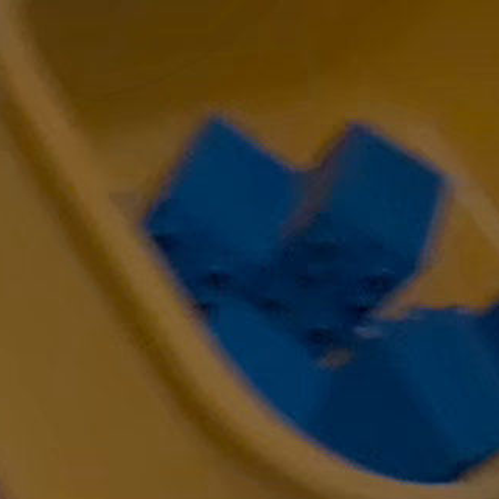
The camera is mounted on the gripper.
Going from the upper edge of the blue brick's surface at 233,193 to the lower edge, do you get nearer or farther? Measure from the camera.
Nearer.
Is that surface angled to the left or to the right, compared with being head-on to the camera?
Right.
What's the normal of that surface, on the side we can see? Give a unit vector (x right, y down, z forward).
(0.60, -0.64, -0.47)
